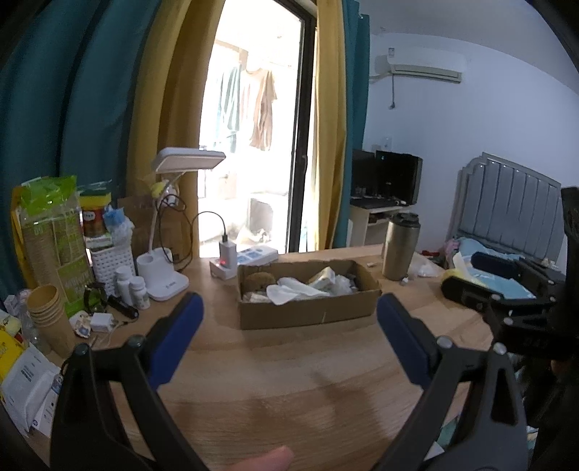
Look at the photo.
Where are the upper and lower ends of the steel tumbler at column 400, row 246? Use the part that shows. column 405, row 211 and column 392, row 280
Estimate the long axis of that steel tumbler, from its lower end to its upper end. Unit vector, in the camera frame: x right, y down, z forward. [0.01, -0.94, -0.34]
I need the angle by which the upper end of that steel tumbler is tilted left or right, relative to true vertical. 3° left
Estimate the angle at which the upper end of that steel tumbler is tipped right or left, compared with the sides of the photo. 11° right
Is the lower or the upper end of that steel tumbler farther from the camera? the lower end
